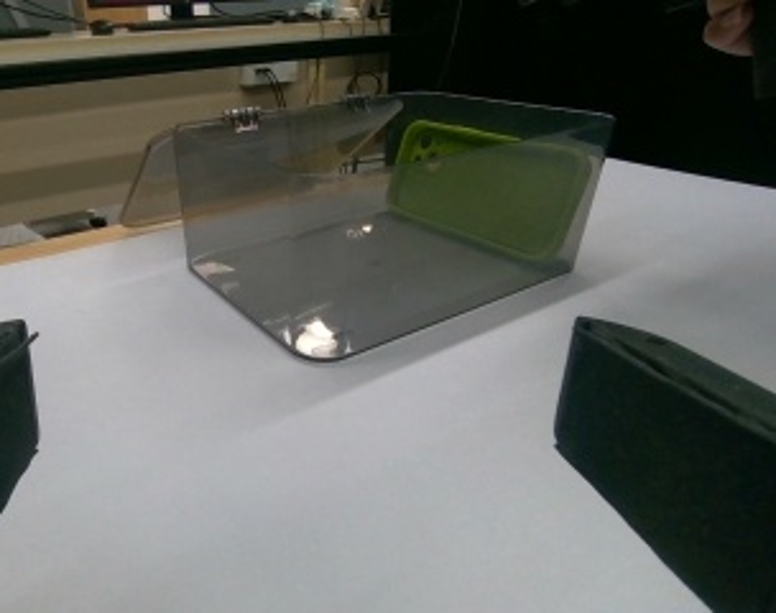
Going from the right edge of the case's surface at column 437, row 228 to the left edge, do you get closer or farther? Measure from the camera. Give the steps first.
Normal (right, down, forward): (0.67, 0.40, -0.63)
Result: Closer.
